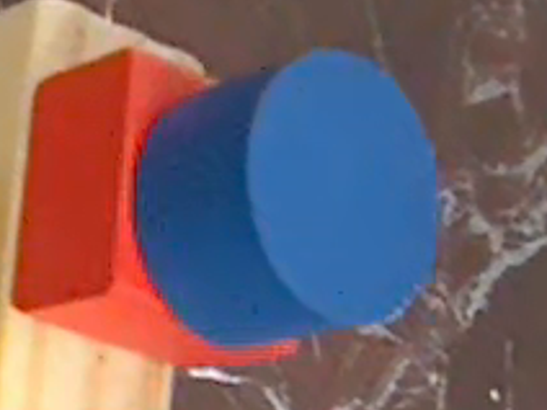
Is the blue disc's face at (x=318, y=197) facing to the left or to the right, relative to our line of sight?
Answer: right
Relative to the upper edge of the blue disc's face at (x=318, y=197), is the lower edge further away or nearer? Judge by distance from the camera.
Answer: nearer
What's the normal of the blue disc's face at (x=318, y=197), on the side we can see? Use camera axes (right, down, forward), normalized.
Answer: (0.77, -0.18, -0.61)
